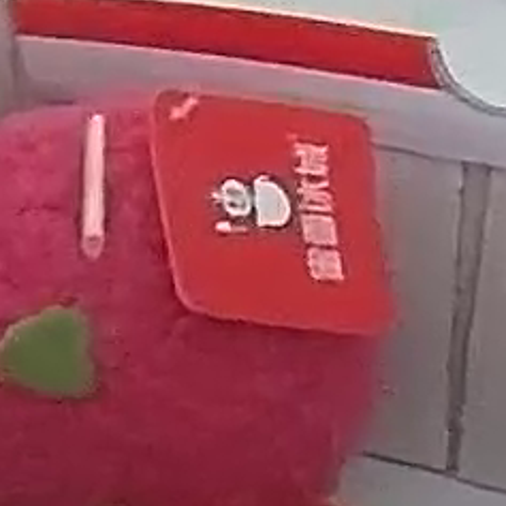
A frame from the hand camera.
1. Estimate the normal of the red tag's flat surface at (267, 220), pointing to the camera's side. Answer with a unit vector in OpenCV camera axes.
x=0.53, y=-0.44, z=-0.73
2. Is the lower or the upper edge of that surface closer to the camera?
lower
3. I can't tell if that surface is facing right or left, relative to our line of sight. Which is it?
right
